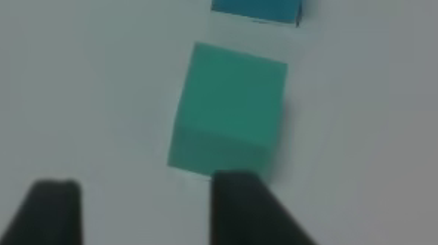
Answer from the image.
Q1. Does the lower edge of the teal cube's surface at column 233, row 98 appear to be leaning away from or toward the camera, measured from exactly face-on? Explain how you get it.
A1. Normal (right, down, forward): [0.09, -0.46, -0.88]
Result: Toward.

